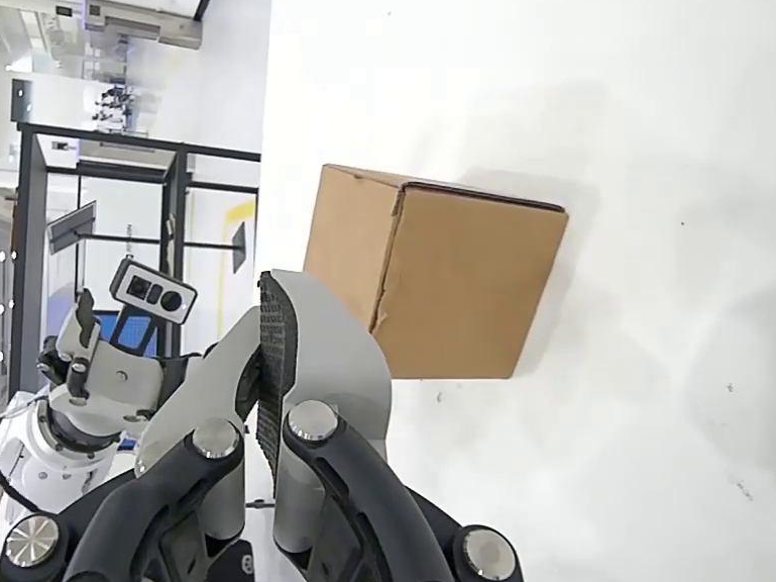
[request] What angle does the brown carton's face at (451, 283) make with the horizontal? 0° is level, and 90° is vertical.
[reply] 87 deg
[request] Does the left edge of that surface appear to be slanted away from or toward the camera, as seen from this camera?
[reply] toward the camera
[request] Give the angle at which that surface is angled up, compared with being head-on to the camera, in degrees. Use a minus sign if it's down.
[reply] -24
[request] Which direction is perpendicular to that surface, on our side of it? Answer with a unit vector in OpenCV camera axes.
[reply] x=0.43, y=0.36, z=-0.83
